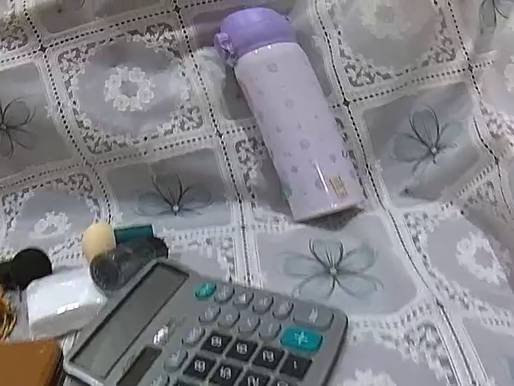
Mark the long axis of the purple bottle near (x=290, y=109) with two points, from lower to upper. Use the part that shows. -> (x=332, y=213) and (x=242, y=9)
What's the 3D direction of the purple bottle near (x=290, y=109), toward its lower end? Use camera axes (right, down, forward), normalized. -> (0.34, 0.94, -0.05)
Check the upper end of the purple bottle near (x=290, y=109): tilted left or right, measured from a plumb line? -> Left
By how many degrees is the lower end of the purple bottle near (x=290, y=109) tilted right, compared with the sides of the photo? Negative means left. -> 24
